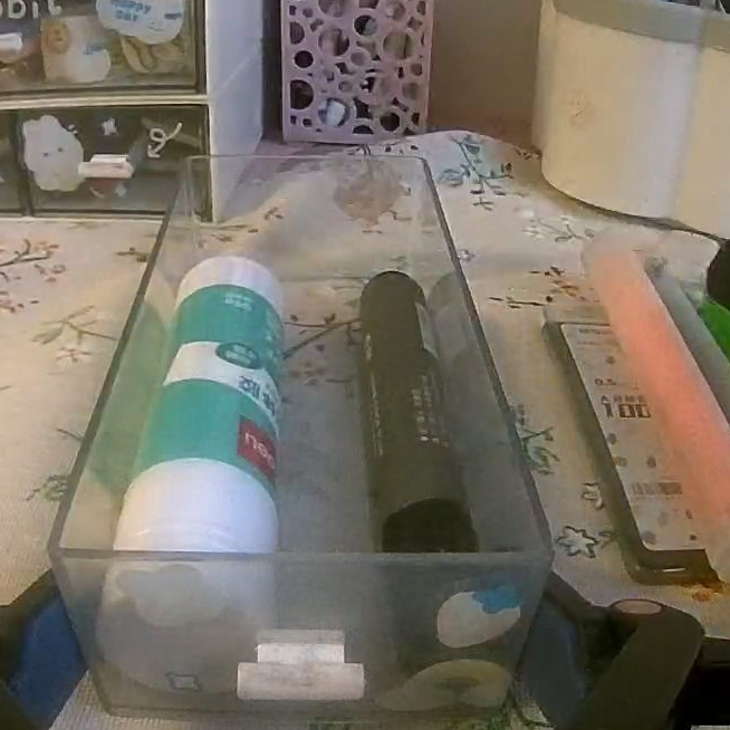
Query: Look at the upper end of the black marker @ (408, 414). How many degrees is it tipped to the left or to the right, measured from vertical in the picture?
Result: 7 degrees left
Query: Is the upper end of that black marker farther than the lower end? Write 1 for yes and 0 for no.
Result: 1
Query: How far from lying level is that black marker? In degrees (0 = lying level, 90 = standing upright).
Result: 3 degrees
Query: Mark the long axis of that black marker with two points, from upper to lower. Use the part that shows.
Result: (389, 271) and (424, 558)
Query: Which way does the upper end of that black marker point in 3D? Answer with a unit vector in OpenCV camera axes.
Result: [-0.03, -0.52, 0.85]
